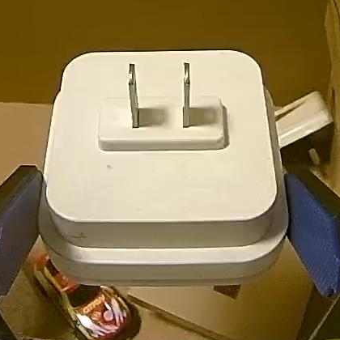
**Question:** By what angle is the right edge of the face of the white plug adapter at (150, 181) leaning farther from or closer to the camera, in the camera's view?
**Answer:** 3 degrees closer

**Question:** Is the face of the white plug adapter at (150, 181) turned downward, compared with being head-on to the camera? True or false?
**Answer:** false

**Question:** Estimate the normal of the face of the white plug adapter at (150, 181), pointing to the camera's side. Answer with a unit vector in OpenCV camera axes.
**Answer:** [-0.02, -0.61, -0.79]

